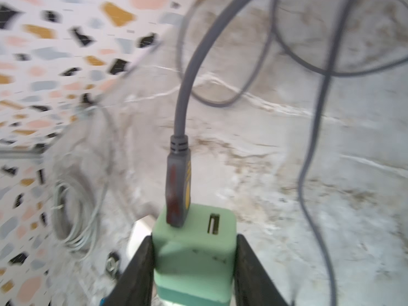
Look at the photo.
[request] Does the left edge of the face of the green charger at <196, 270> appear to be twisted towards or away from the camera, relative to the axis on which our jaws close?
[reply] Away
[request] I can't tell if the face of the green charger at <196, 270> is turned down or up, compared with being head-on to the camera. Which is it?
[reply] Down
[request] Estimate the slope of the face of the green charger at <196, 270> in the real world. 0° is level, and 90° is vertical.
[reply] 29°
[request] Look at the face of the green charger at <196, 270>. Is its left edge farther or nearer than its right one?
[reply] Farther
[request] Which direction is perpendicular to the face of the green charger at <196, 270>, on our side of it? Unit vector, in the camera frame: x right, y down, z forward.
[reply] (-0.13, 0.29, -0.95)
